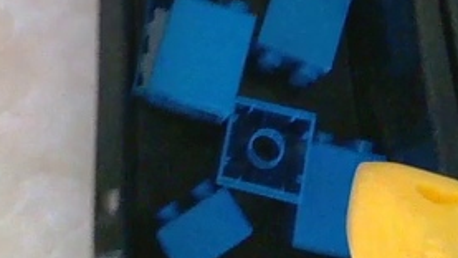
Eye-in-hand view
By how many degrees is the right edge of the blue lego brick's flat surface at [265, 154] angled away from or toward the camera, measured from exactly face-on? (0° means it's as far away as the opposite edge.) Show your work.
Normal (right, down, forward): x=0.03, y=-0.07, z=-1.00
Result: 4° away
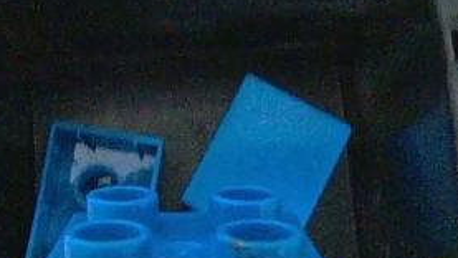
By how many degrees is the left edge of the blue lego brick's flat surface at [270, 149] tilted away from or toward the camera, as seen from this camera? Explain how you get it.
Normal (right, down, forward): x=0.06, y=-0.16, z=-0.99
Result: 7° toward
